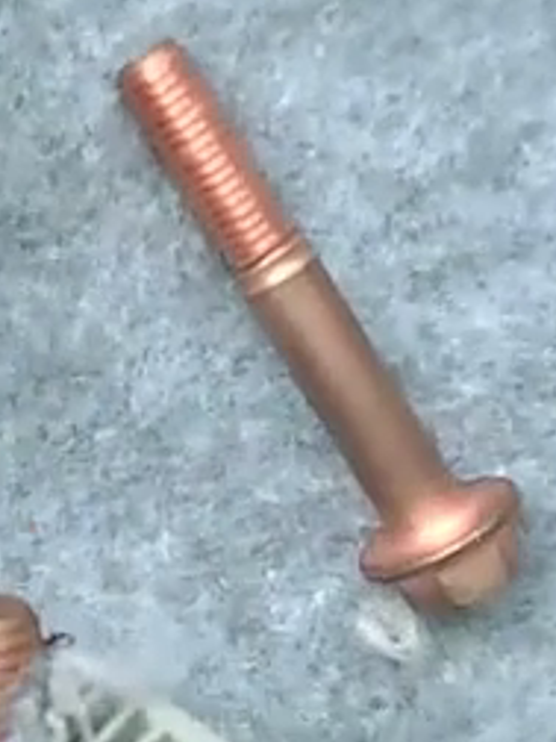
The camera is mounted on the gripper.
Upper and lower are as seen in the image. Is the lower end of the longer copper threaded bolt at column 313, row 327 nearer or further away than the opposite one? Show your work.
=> Ends: lower column 485, row 601; upper column 143, row 55
Axis, upper to lower (right, down, forward): (0.52, 0.83, 0.19)
Result: further away
